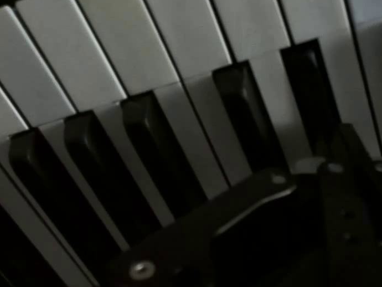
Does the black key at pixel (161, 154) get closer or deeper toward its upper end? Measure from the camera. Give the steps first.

Ends: upper (132, 96); lower (190, 211)
Axis, lower to upper (right, down, forward): x=-0.37, y=-0.81, z=-0.46
Result: closer

